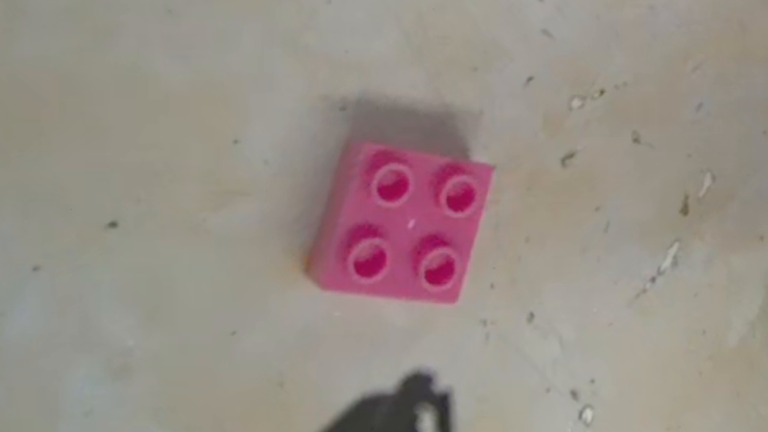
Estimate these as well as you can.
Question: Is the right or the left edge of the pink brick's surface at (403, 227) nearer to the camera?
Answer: the left edge

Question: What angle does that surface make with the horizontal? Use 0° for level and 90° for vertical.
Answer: 2°

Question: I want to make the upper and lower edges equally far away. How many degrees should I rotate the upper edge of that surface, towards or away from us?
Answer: turn it 8° away from us

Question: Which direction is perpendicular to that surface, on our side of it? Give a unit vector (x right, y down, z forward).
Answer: (0.20, 0.13, -0.97)

